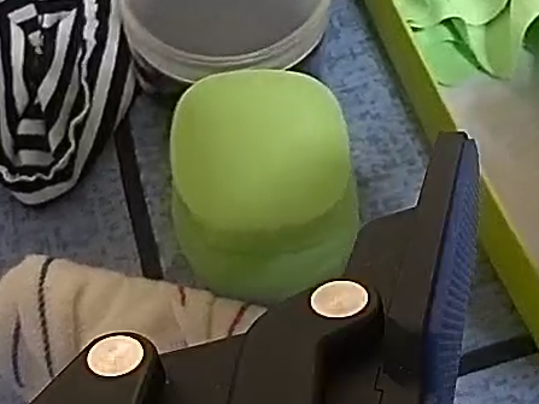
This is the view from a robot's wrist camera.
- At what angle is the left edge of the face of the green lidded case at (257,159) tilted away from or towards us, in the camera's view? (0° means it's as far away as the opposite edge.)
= away by 3 deg
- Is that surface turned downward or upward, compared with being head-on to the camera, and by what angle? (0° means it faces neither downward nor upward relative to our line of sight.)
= up by 27 deg
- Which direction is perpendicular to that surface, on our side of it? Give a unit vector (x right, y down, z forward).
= [-0.03, -0.40, -0.92]
